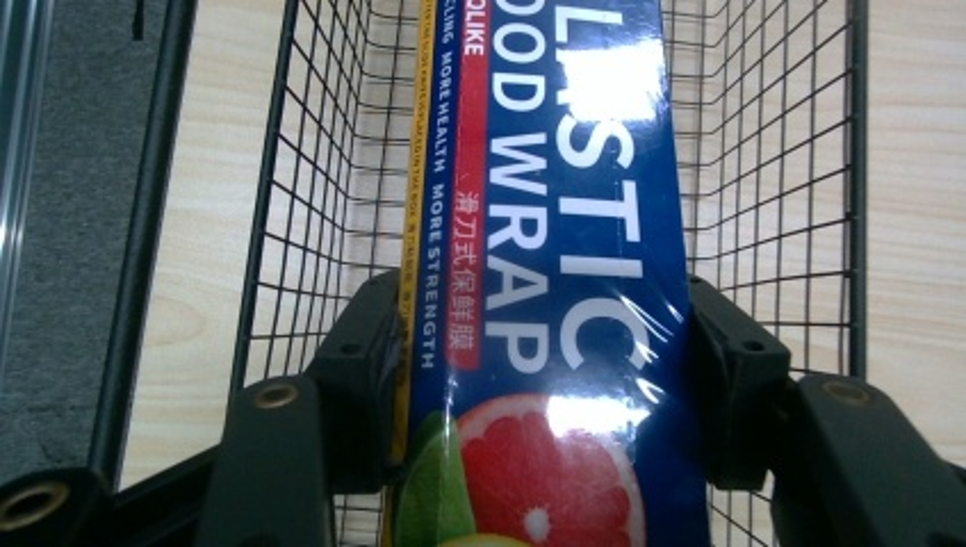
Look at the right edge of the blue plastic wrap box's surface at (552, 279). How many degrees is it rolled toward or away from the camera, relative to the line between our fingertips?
Away from the camera by 2 degrees.
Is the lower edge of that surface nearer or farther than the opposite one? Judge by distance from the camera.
Nearer.
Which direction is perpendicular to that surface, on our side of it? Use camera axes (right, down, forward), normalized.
(0.03, -0.29, -0.96)
